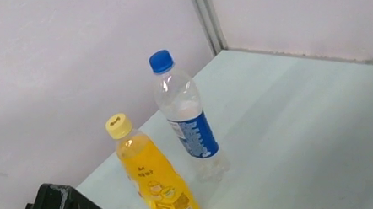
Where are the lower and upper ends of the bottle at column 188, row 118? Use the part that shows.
column 219, row 180 and column 154, row 53
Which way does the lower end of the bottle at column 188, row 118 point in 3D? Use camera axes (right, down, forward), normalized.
[0.41, 0.81, 0.42]
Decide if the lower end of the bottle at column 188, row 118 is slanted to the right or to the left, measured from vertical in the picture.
To the right
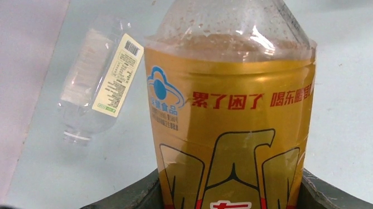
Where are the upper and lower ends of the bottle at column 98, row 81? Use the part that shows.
column 121, row 18 and column 75, row 145
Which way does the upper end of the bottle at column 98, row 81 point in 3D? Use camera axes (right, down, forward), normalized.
[0.34, -0.94, 0.06]
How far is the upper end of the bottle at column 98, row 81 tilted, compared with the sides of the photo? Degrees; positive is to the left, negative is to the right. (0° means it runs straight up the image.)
-20
